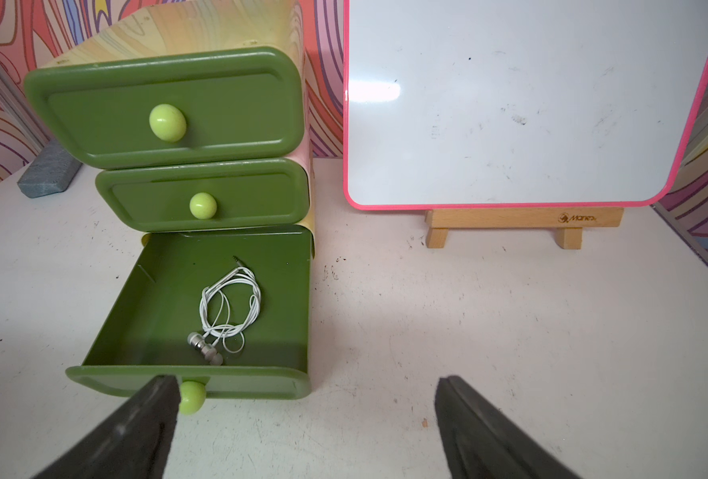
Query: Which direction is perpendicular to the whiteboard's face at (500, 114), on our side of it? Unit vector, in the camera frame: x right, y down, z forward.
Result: x=0.05, y=0.30, z=-0.95
